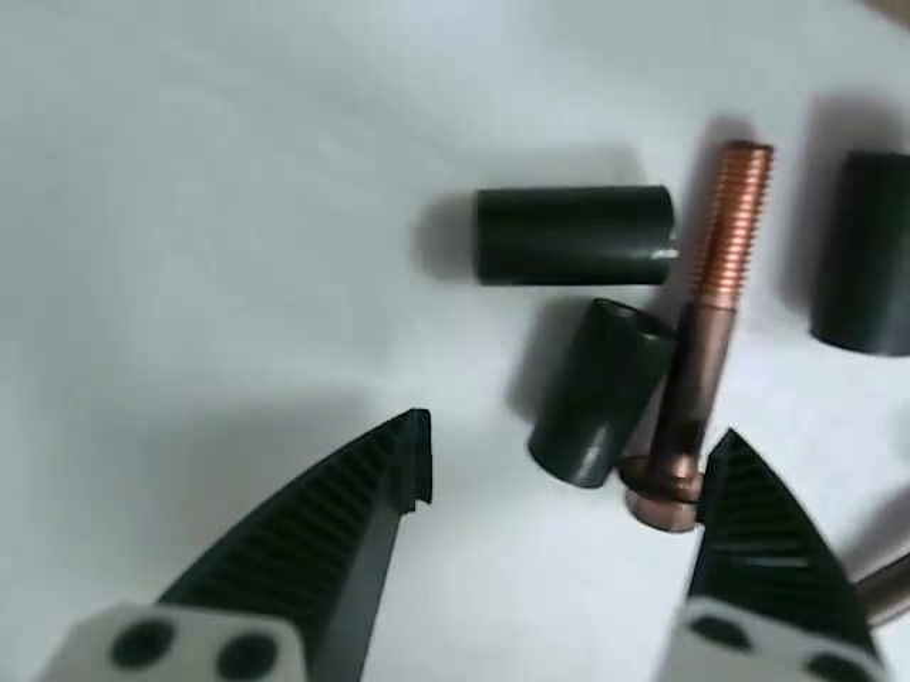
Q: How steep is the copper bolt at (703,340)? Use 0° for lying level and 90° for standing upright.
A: 1°
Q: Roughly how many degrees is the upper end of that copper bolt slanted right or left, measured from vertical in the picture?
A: 15° right
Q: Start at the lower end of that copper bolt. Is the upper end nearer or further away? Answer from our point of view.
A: Nearer
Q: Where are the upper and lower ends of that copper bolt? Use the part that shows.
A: (756,142) and (654,527)
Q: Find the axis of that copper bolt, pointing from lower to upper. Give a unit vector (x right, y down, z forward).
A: [0.13, -0.94, -0.31]
